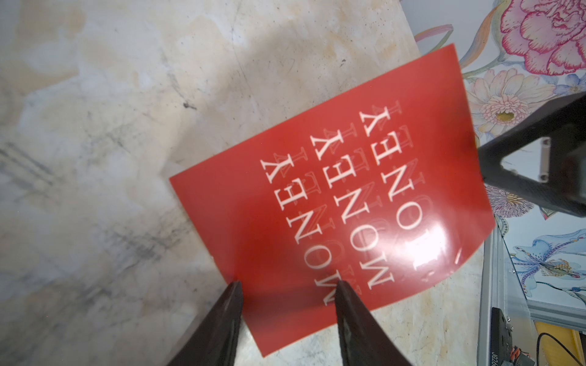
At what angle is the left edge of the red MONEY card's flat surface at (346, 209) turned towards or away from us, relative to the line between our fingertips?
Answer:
3 degrees towards
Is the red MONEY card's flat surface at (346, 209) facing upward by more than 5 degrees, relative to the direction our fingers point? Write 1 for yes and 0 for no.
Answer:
1
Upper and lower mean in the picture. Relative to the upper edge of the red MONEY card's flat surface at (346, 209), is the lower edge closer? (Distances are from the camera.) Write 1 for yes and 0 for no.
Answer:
0
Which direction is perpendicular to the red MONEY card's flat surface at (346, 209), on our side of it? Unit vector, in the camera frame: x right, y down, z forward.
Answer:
[0.06, 0.15, -0.99]
